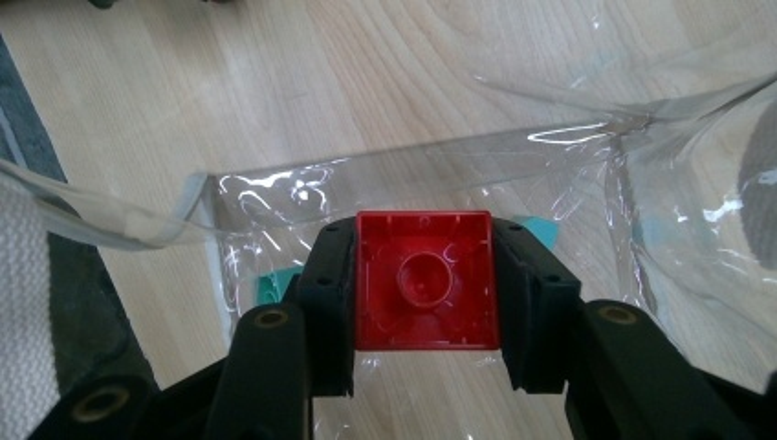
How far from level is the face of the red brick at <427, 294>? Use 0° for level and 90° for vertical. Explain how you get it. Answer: Normal (right, down, forward): [-0.05, -0.30, -0.95]
Up: [-0.06, 0.05, -1.00]
Result: 21 deg
